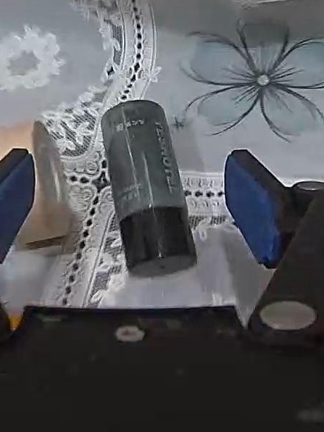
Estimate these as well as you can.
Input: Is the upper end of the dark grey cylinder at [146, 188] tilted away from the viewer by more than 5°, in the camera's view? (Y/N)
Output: Y
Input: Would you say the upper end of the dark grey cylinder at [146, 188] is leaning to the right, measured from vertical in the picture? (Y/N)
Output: N
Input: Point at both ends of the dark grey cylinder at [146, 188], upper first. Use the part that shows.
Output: [129, 100] and [164, 275]
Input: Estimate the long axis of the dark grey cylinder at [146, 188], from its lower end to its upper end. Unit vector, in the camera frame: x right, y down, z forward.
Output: [-0.20, -0.93, 0.32]
